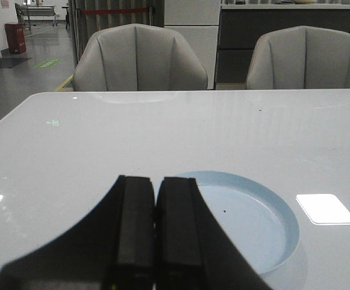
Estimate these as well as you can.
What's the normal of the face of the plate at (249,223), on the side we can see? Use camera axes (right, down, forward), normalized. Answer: x=0.02, y=-0.90, z=-0.43
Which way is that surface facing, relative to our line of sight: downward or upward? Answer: upward
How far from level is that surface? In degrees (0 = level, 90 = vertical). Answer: 1 degree
